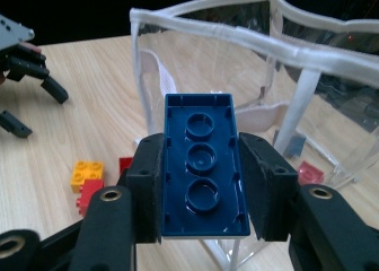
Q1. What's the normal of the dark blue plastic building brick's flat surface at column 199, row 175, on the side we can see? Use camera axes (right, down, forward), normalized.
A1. (0.04, -0.49, -0.87)

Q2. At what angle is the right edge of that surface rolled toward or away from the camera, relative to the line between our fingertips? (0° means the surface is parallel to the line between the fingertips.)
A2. 0°

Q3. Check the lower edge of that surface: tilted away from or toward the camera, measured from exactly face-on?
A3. toward

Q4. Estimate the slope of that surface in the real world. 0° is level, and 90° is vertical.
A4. 16°

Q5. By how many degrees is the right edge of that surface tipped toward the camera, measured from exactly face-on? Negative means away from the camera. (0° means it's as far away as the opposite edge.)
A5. -5

